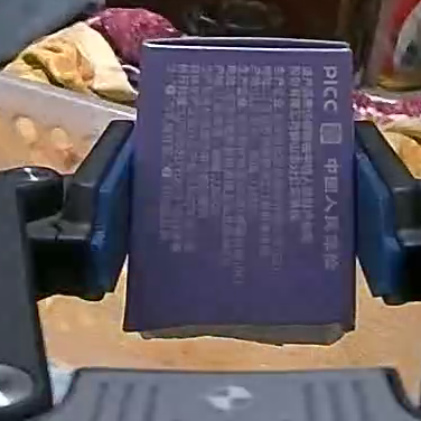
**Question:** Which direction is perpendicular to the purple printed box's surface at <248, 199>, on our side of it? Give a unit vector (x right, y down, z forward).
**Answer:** (-0.10, -0.09, -0.99)

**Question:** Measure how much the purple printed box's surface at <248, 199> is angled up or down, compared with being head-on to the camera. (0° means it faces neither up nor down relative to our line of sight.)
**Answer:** Up by 6 degrees.

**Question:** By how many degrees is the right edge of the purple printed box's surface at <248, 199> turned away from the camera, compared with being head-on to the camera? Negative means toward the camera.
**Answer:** -3

